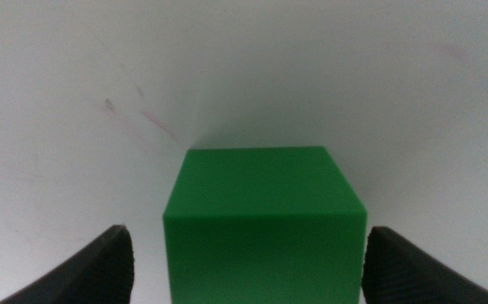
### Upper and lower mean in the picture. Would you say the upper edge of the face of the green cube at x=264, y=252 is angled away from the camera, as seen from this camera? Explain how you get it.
Normal (right, down, forward): (0.06, 0.31, -0.95)
Result: no

